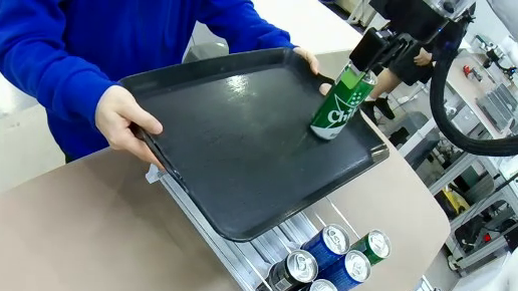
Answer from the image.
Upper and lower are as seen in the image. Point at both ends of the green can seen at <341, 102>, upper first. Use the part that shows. <365, 69> and <318, 136>
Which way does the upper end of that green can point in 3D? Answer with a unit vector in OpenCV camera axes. x=0.28, y=-0.56, z=-0.78
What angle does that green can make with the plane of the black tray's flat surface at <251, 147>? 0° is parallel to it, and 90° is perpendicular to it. 82 degrees.
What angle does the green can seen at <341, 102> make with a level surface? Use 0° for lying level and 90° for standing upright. 81 degrees.
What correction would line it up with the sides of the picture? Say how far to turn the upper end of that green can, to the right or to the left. Turn it to the left by 35 degrees.
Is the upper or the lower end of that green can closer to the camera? The upper end.
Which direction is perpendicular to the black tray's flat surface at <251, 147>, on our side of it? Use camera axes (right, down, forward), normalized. x=0.39, y=-0.61, z=-0.69
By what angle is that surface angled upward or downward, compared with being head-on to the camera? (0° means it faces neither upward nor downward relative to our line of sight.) Upward by 41 degrees.
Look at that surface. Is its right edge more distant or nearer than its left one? More distant.
